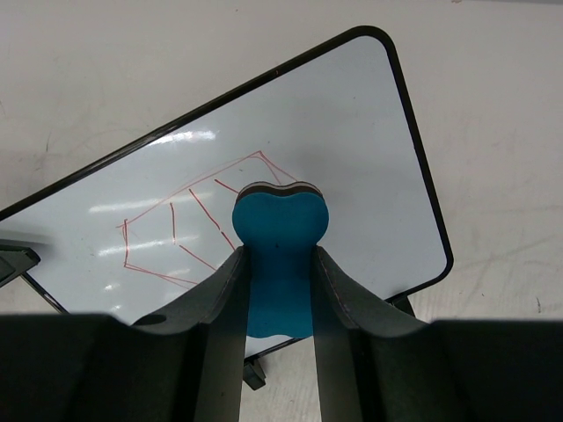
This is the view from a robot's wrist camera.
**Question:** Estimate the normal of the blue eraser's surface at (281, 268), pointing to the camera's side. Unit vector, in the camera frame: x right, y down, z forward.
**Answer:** x=0.08, y=0.39, z=-0.92

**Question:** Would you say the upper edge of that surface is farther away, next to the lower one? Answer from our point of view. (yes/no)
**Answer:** no

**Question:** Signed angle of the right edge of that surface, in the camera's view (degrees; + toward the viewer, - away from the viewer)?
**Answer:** -6

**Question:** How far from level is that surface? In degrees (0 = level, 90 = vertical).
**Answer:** 36°

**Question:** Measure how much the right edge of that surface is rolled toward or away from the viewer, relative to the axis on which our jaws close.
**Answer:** 5° away from the viewer

